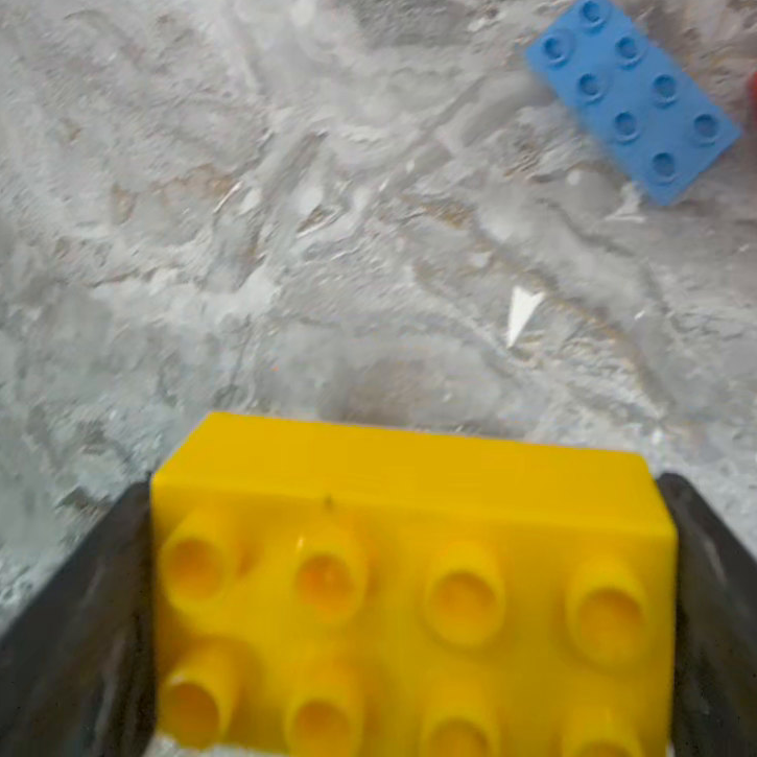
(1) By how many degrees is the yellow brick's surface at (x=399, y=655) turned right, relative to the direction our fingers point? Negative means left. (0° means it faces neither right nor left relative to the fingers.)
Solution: -4
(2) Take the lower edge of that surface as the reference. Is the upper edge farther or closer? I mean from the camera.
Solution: Closer
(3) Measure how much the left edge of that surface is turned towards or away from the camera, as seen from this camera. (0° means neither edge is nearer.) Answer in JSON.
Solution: {"direction": "away", "degrees": 5}
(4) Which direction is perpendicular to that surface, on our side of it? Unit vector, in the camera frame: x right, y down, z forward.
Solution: (-0.10, 0.22, -0.97)
